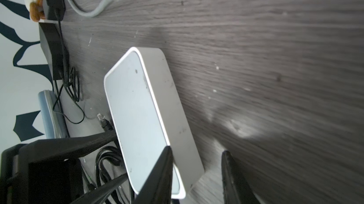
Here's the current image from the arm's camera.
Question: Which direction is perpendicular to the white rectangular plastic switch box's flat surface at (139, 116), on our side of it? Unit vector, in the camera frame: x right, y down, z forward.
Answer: (-0.67, 0.23, -0.71)

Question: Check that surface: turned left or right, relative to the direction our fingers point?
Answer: left

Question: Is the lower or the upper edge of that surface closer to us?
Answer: upper

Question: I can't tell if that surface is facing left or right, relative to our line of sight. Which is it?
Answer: left

